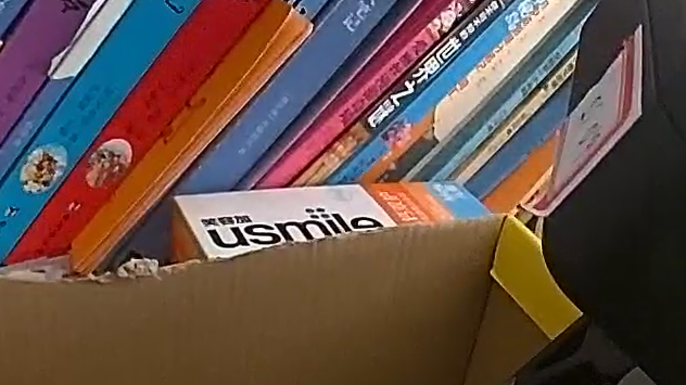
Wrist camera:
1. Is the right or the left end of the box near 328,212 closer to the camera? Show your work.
Ends: right 488,198; left 168,231
Axis, left to right (right, down, forward): [0.86, -0.10, 0.49]
Result: the left end
